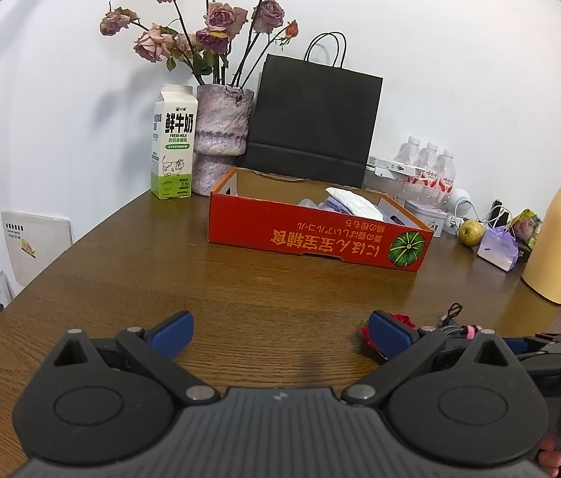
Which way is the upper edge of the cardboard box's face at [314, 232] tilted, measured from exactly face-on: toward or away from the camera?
toward
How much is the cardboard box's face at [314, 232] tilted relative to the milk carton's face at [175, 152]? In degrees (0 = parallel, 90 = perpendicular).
39°
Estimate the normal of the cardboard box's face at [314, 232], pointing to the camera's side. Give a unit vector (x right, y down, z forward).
(0.01, 0.43, -0.90)
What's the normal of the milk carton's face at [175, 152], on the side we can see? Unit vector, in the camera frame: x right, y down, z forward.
(0.64, 0.38, -0.67)
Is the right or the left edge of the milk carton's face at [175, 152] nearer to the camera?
left
